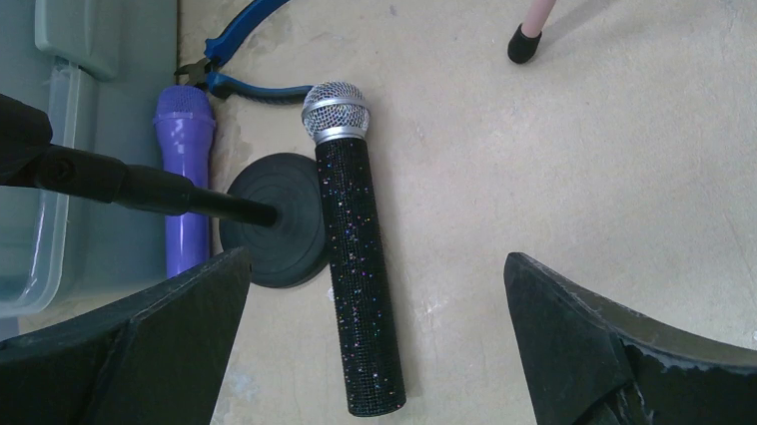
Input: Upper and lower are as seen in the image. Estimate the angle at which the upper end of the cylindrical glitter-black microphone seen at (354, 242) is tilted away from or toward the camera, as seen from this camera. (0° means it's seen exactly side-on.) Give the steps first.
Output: Ends: upper (332, 81); lower (377, 415)
Axis, lower to upper (right, down, forward): (-0.15, -0.98, 0.14)
Result: Away from the camera by 6 degrees.
